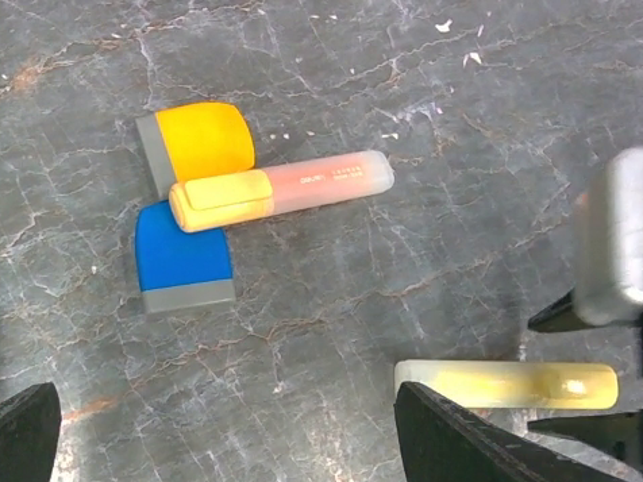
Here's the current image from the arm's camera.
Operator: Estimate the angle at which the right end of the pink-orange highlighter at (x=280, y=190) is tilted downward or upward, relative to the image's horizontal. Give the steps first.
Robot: Ends: right (x=392, y=167); left (x=172, y=213)
Result: 12° up
